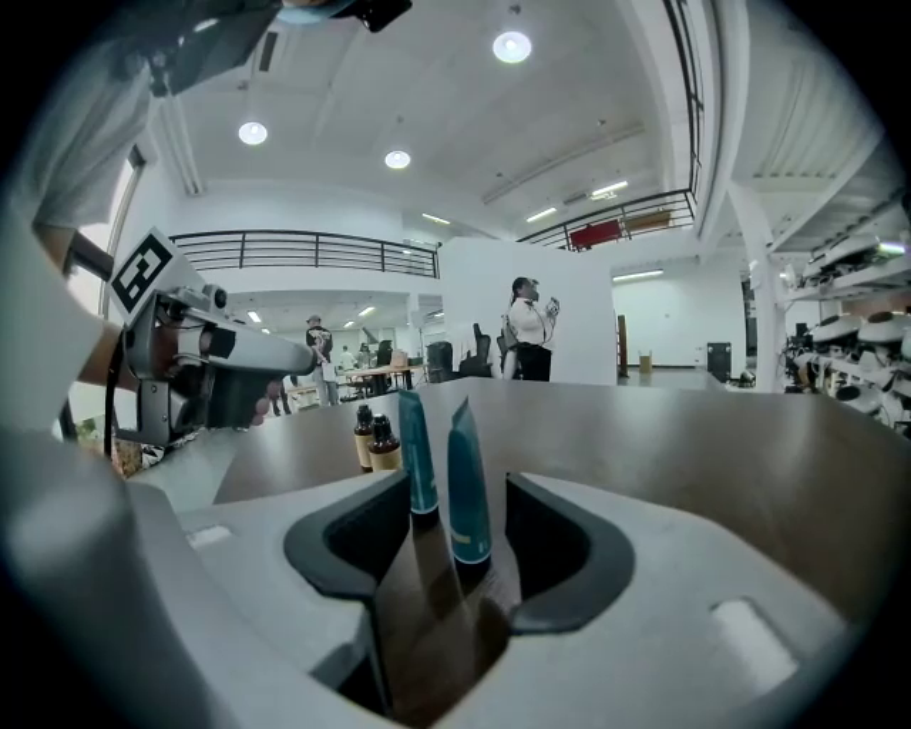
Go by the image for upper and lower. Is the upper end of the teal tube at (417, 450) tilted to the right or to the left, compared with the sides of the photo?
left
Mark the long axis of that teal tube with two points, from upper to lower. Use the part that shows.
(407, 391) and (429, 513)
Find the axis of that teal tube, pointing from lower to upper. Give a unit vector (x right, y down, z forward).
x=-0.12, y=-0.99, z=-0.05
